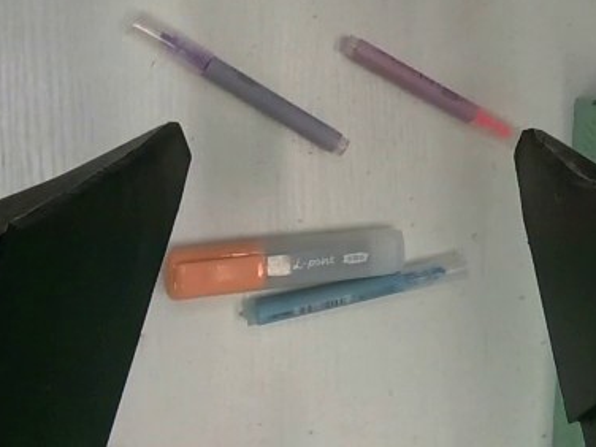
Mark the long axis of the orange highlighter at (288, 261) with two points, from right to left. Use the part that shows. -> (404, 246) and (165, 277)
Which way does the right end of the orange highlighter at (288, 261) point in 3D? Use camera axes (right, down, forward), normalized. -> [0.96, -0.09, 0.27]
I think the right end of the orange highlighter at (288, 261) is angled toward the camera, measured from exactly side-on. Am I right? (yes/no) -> no
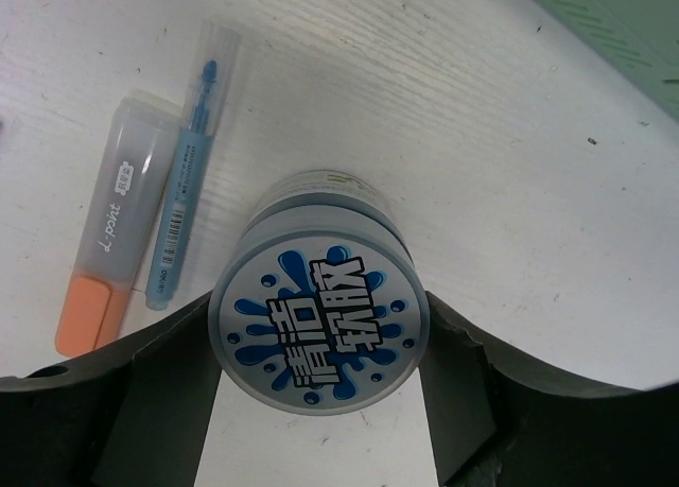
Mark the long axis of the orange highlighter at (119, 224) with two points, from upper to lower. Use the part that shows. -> (160, 98) and (77, 357)
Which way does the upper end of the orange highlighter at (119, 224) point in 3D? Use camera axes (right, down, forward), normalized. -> [0.41, -0.89, -0.19]
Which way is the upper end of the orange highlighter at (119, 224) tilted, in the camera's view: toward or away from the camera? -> toward
